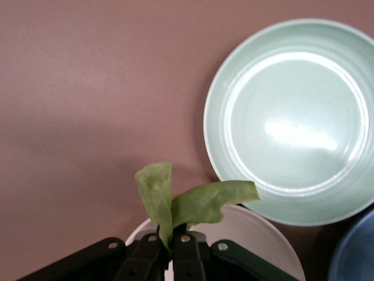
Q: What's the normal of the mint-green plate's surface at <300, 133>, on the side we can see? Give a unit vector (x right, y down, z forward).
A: x=-0.03, y=0.02, z=-1.00
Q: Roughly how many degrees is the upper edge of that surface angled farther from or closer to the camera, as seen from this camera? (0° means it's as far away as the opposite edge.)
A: 0°
